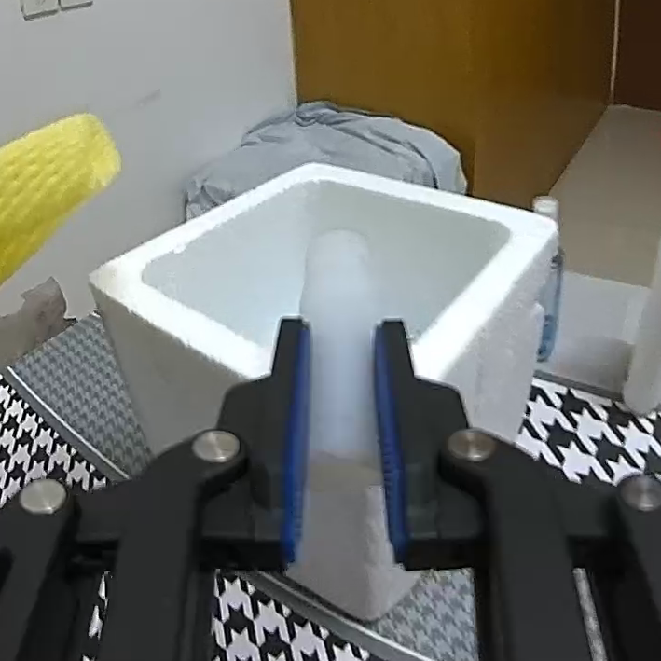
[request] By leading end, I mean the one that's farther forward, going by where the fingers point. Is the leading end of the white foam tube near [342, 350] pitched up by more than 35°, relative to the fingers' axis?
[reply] No.
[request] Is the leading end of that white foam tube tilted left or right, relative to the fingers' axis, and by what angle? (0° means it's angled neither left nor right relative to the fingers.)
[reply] Left by 1°.
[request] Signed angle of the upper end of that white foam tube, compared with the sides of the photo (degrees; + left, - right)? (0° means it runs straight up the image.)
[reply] 1
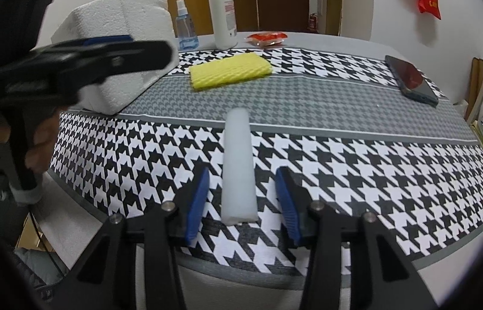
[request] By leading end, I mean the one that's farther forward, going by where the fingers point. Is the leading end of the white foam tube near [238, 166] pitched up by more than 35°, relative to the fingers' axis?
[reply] No.
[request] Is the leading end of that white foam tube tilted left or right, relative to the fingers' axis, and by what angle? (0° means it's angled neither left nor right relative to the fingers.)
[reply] Left by 1°.
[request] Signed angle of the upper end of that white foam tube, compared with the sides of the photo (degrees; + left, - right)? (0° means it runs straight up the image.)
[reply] 1
